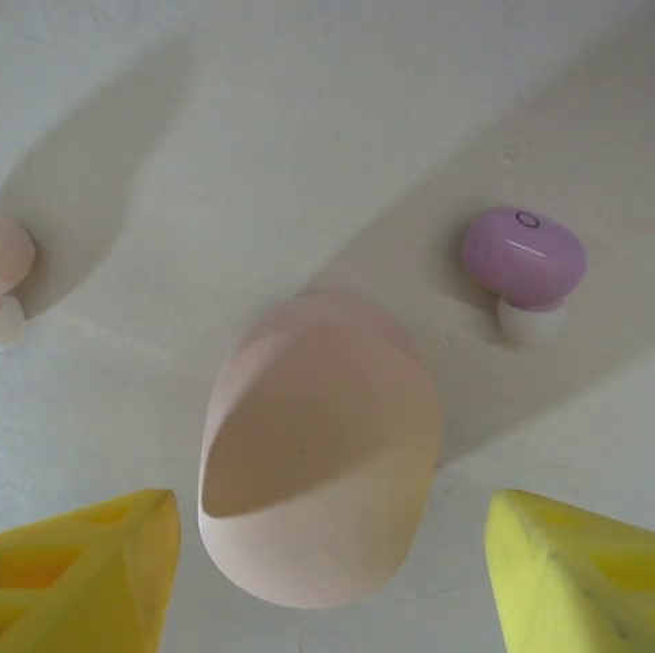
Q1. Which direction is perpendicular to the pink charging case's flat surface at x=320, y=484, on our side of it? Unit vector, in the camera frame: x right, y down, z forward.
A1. [-0.03, 0.31, -0.95]

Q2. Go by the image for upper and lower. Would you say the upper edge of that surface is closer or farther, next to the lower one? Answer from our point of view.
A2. closer

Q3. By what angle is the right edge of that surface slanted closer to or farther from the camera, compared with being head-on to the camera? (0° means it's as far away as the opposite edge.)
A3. closer by 3°

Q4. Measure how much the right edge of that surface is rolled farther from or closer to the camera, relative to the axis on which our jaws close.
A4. closer by 1°

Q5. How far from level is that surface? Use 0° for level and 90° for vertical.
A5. 2°

